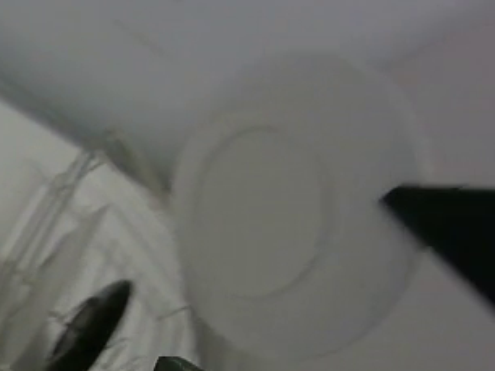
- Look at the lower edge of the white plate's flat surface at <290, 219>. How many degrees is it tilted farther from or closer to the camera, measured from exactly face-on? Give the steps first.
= Normal (right, down, forward): x=-0.46, y=-0.09, z=-0.88
Result: 3° closer
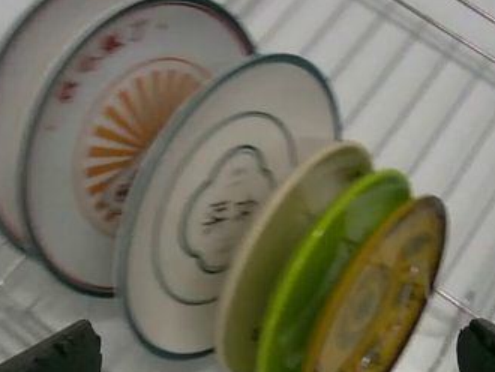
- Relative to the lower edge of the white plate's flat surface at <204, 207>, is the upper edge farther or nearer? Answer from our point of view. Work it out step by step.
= Normal (right, down, forward): x=0.75, y=0.32, z=-0.58
Result: nearer
